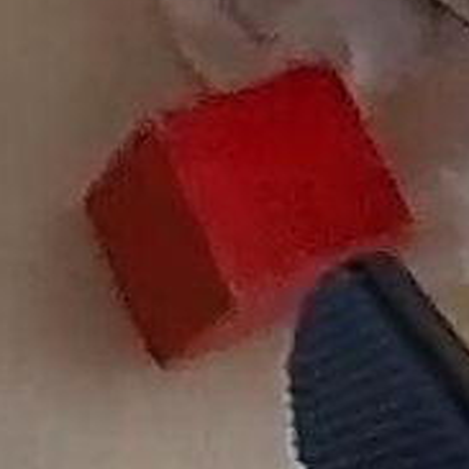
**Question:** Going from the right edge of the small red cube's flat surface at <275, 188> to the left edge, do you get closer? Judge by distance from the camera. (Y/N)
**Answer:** Y

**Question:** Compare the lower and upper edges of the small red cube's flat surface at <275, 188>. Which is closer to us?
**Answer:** lower

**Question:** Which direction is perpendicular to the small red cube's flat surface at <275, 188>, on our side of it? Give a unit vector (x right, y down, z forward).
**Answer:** (0.40, -0.31, -0.86)

